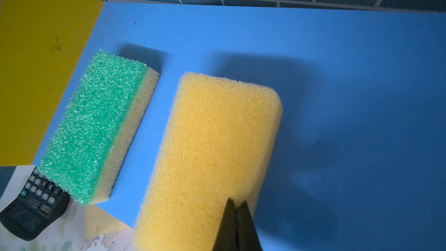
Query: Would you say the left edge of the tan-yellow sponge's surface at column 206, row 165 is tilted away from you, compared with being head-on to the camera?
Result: yep
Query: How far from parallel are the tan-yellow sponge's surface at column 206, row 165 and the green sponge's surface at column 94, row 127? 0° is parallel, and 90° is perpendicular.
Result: 4°
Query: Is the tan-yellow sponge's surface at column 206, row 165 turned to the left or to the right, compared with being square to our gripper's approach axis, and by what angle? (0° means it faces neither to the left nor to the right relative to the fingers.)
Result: 16° left
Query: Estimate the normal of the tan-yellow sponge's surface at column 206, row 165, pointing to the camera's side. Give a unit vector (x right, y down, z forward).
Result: [-0.27, -0.18, -0.95]
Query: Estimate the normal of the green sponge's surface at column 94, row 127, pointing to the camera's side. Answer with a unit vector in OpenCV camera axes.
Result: [-0.33, -0.16, -0.93]
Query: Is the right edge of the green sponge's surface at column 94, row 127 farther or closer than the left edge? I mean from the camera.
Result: closer
